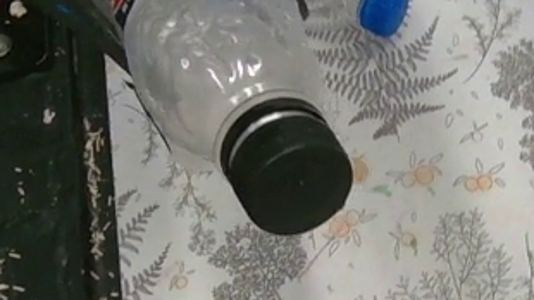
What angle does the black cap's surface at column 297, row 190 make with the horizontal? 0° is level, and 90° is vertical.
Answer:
65°
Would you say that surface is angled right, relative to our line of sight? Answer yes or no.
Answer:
Yes
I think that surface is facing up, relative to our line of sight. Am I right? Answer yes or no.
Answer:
No
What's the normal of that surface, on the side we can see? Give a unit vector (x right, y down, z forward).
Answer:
x=0.27, y=0.46, z=-0.84
